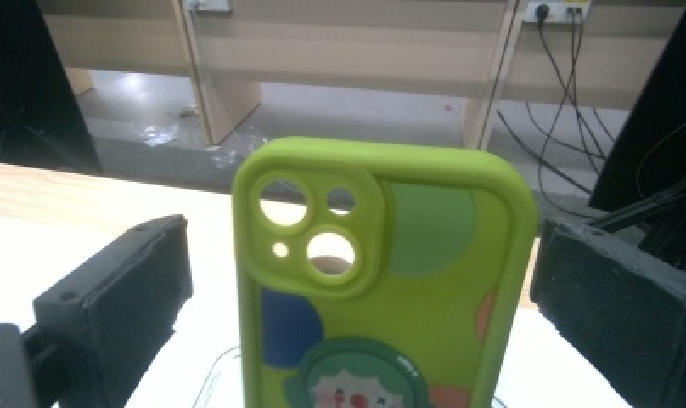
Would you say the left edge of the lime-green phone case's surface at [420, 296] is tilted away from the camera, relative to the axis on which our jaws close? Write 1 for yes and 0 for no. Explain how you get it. Normal (right, down, forward): [-0.10, 0.31, -0.94]
Line between the fingertips: [1.00, 0.01, 0.05]
Result: 1
